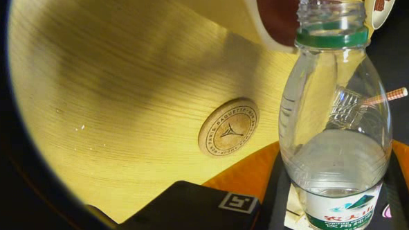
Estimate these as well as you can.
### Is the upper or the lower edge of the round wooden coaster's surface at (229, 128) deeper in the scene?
Lower

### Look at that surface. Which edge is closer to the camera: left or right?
Left

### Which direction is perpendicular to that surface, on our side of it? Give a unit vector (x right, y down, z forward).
(0.58, 0.50, -0.64)

